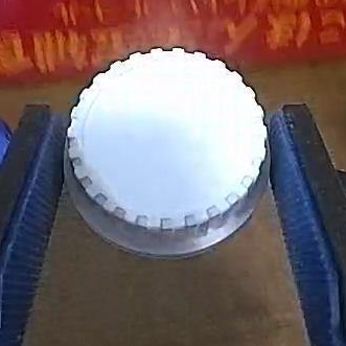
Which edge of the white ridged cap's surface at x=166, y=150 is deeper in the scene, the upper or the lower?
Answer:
upper
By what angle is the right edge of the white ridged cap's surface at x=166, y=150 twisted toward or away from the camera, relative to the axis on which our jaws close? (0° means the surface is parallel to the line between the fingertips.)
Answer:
0°
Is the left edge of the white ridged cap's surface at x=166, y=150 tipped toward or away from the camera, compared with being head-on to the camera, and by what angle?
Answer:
toward by 1°
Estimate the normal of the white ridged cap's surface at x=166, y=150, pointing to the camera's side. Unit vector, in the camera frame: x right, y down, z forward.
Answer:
[0.03, -0.37, -0.93]
